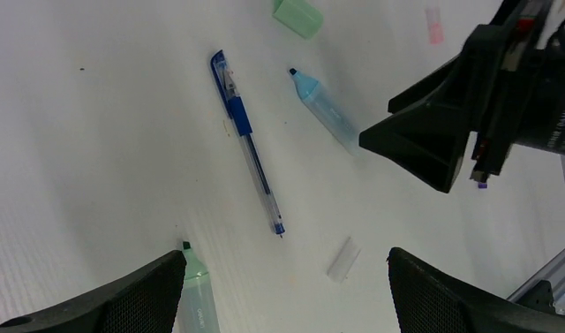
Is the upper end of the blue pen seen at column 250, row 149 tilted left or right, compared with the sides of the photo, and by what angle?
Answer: 20 degrees left
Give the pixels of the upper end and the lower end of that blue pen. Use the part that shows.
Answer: column 215, row 52 and column 282, row 236
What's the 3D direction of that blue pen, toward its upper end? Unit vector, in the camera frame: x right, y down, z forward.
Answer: (-0.33, -0.94, -0.09)
